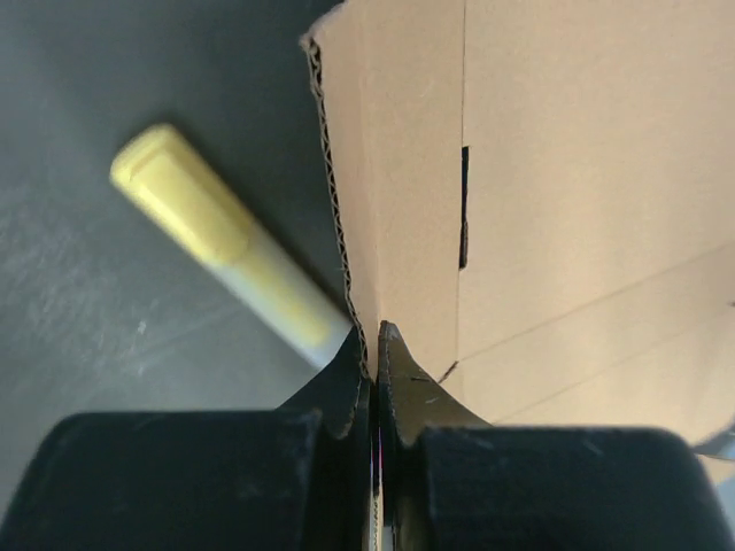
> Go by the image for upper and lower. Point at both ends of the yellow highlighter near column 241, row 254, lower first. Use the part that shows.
column 335, row 355 and column 134, row 139
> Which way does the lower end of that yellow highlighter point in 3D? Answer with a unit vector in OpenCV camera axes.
(0.45, 0.64, 0.63)
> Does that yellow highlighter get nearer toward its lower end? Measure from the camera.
No.
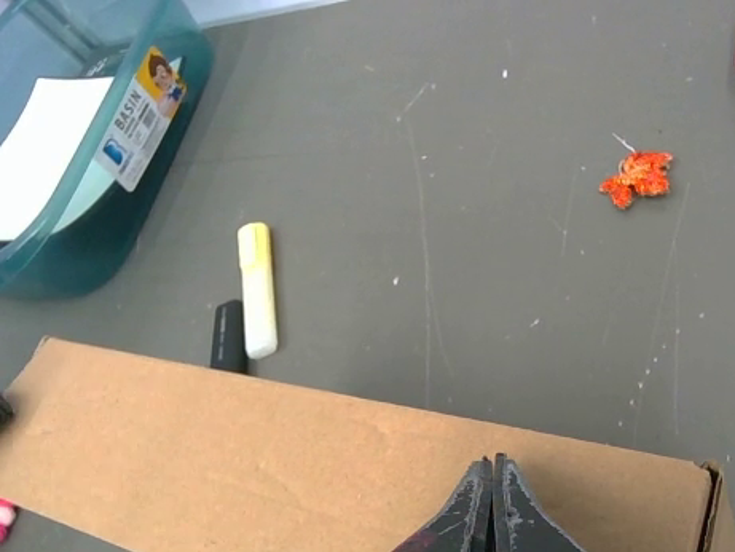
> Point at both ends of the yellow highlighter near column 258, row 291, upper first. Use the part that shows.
column 253, row 222 and column 263, row 358
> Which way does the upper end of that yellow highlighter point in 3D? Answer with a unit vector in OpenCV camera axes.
(-0.12, -0.80, 0.59)
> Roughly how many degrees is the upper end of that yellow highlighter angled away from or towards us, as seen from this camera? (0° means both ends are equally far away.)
36 degrees away from us.
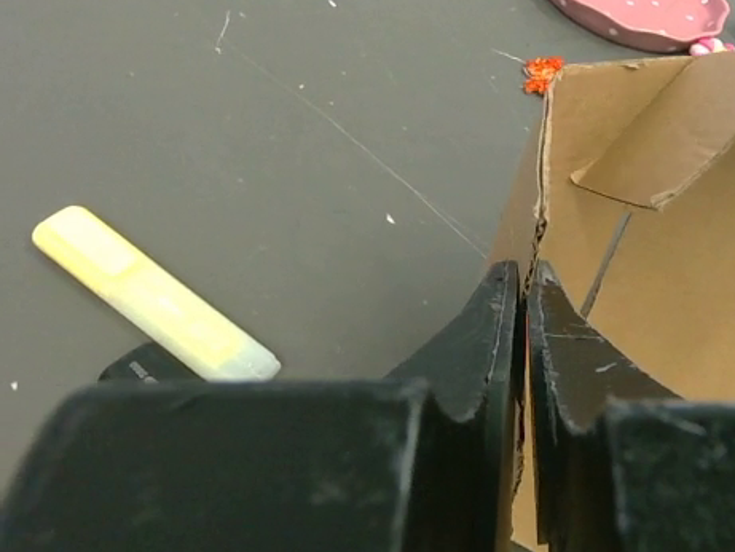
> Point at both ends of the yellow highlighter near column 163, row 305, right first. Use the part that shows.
column 265, row 386 and column 49, row 216
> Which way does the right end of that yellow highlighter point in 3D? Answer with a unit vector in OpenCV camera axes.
(0.78, 0.60, -0.18)
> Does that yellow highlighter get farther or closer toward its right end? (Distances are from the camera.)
Closer.
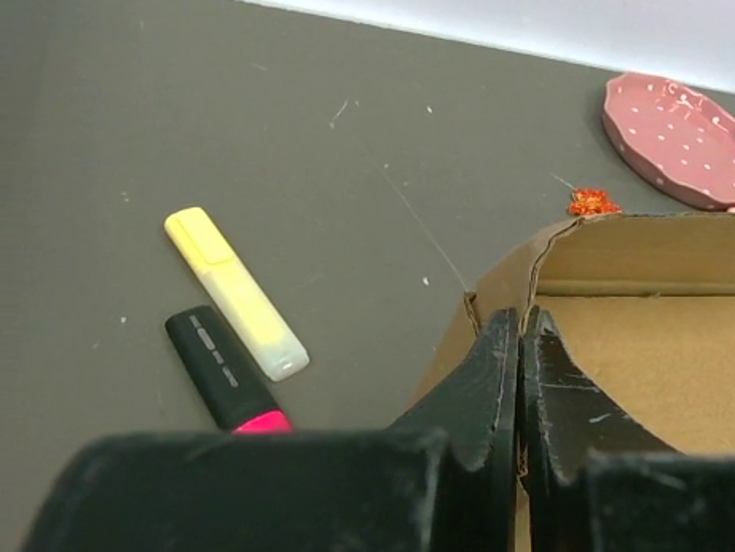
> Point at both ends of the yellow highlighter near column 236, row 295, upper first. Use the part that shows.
column 180, row 210 and column 291, row 376
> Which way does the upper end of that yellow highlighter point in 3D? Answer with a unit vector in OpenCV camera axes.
(-0.55, -0.75, 0.37)
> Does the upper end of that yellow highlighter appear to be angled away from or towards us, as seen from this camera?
Away from us.
